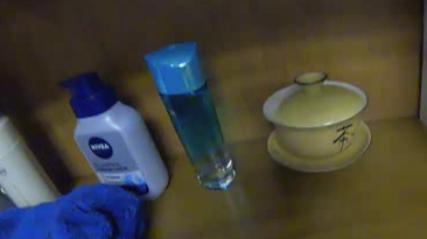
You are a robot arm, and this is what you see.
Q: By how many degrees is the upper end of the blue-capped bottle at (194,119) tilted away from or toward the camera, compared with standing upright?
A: 6° toward.
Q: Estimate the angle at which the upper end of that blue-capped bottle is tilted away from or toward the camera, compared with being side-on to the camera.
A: 35° toward.
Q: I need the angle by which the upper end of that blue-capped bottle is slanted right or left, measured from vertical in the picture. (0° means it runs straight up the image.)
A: 21° left.
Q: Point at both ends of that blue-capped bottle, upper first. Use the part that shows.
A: (168,46) and (223,191)
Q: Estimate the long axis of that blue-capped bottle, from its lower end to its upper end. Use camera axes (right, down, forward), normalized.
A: (-0.24, -0.80, -0.55)
